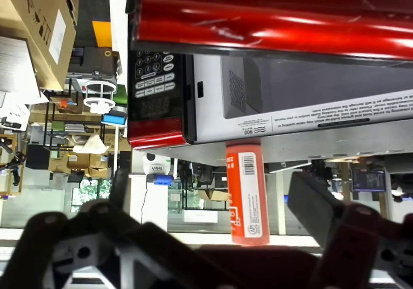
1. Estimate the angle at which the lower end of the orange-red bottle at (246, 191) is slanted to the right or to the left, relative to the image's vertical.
Right by 5 deg
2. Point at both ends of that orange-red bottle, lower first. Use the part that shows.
(252, 245) and (241, 139)
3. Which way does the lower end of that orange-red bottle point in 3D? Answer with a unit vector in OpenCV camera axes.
[0.07, 0.98, -0.19]
